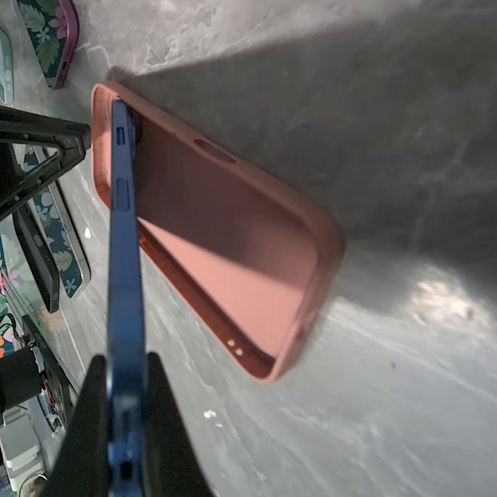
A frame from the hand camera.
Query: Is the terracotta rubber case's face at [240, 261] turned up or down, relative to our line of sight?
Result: down
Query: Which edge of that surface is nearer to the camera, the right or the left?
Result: right
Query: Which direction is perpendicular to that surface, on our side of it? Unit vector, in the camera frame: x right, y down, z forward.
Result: (-0.66, 0.30, -0.69)
